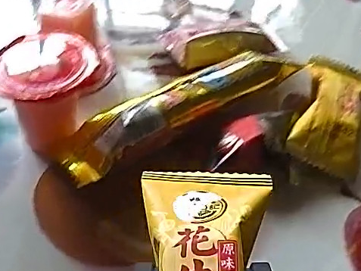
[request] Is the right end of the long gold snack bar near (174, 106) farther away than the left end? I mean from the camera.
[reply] yes
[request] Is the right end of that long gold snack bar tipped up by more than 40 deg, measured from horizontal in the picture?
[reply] no
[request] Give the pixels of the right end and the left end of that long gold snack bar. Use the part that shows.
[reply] (294, 51) and (55, 164)
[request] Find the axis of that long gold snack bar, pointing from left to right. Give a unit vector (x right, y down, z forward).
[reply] (0.80, -0.41, 0.43)
